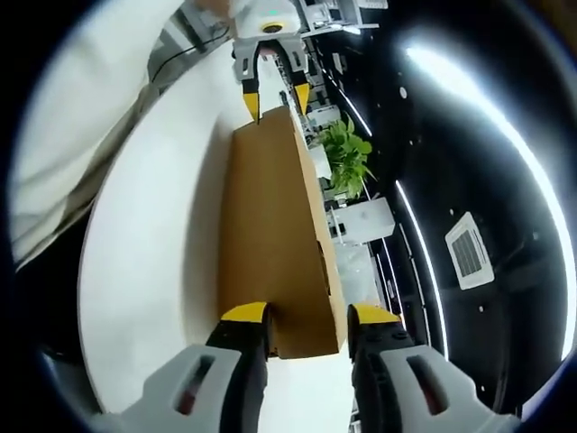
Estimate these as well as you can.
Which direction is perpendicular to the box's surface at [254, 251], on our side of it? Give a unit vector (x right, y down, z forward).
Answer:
x=-0.43, y=-0.43, z=-0.79
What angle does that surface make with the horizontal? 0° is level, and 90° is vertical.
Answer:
86 degrees.
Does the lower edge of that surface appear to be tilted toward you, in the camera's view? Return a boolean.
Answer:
True
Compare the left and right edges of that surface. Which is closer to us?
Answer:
Right.
